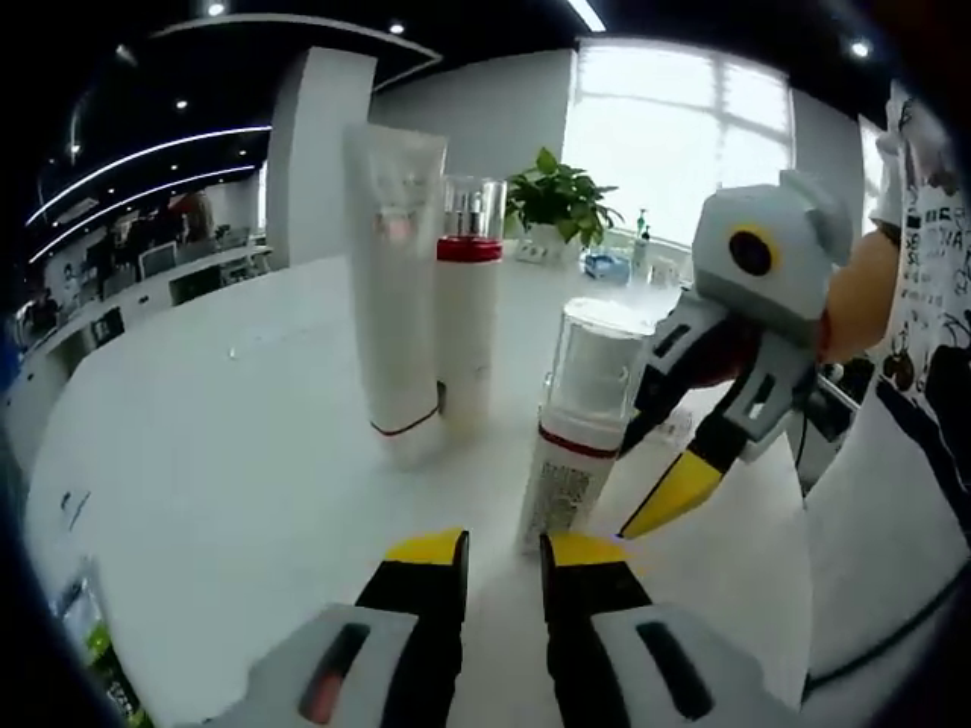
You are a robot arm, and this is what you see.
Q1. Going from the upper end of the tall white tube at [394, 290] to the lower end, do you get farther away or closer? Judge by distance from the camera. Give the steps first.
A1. Ends: lower [409, 459]; upper [398, 123]
Axis, upper to lower (right, down, forward): (-0.04, 0.90, 0.43)
Result: Farther away.

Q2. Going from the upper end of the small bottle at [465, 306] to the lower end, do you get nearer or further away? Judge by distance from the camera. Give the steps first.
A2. Ends: lower [463, 437]; upper [471, 177]
Axis, upper to lower (right, down, forward): (-0.04, 0.90, 0.43)
Result: Further away.

